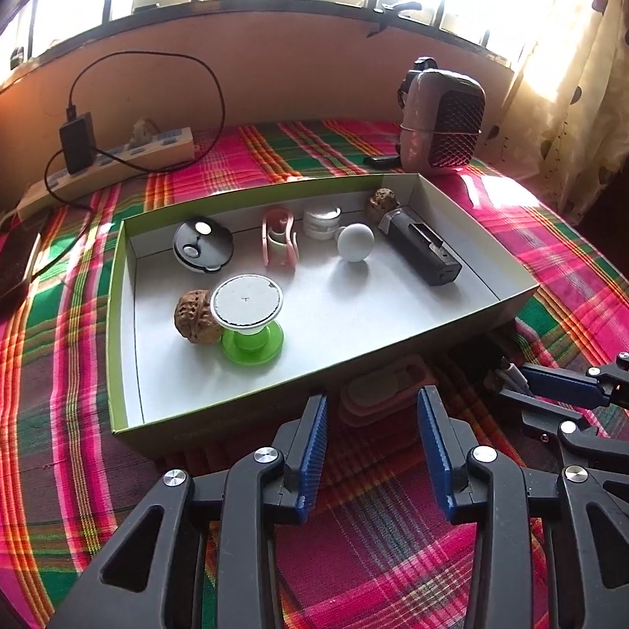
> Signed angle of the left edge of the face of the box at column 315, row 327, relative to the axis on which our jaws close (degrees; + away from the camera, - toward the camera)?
-11
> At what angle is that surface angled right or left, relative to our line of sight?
4 degrees right.
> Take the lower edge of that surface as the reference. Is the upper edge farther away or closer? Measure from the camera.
Farther away.
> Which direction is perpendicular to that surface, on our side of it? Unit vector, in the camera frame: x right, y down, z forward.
[0.06, -0.63, -0.77]
